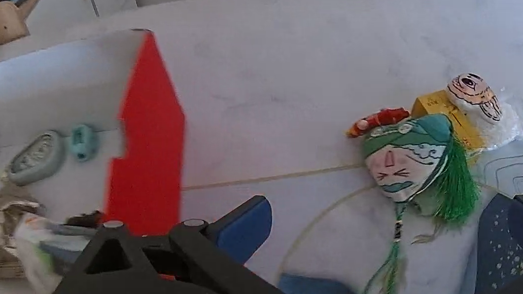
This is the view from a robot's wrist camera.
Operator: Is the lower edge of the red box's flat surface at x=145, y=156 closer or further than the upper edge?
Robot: Closer.
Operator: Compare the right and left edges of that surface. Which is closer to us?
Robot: The left edge.
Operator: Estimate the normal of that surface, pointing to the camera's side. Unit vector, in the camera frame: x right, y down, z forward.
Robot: [0.98, -0.15, -0.11]
